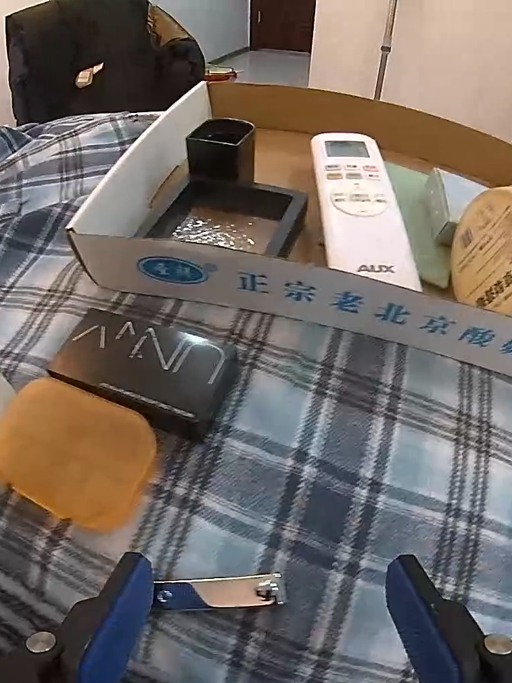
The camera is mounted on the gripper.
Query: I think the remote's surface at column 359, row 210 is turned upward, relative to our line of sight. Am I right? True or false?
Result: true
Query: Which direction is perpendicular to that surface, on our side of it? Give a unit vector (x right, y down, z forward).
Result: x=-0.11, y=-0.51, z=-0.85
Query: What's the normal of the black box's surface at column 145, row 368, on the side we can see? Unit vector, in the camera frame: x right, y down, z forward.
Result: x=0.01, y=-0.63, z=-0.78
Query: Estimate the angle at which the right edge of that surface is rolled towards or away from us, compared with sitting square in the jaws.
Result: 1° away
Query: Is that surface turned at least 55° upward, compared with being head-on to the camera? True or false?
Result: false
